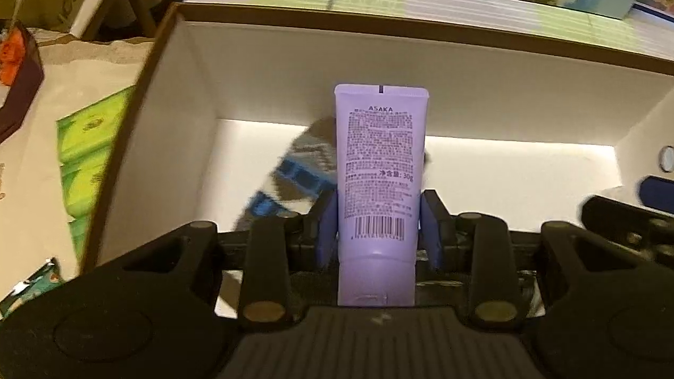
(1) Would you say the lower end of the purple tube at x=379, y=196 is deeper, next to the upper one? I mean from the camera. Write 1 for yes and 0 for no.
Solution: 0
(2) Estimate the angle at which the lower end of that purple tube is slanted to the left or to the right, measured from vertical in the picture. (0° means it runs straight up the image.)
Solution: 2 degrees left.
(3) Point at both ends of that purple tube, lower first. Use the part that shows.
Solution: x=375, y=306 and x=383, y=85
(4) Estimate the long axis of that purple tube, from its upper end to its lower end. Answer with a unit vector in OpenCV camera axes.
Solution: [-0.07, 0.96, -0.28]
